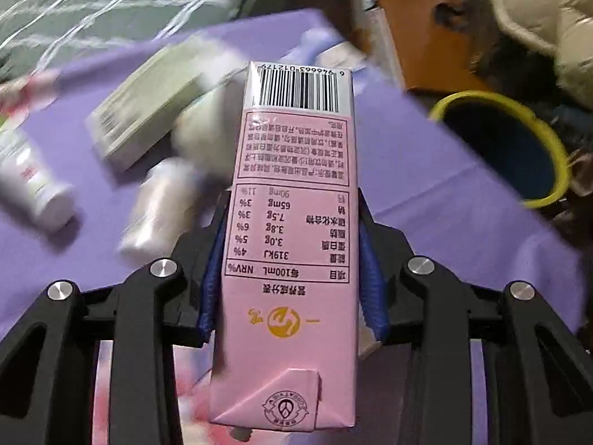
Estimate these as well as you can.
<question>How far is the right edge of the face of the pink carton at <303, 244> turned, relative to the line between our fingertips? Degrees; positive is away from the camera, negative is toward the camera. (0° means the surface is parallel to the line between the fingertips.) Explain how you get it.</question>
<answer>Normal (right, down, forward): x=0.07, y=-0.31, z=-0.95
Line between the fingertips: x=1.00, y=0.00, z=0.05
Result: 2</answer>
